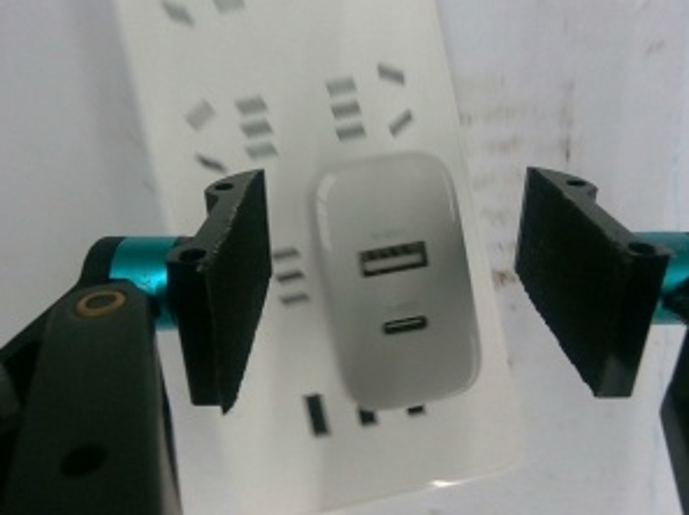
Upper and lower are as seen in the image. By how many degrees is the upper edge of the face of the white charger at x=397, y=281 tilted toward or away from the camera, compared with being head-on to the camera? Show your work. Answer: Normal (right, down, forward): (0.00, 0.09, -1.00)
Result: Toward the camera by 8 deg.
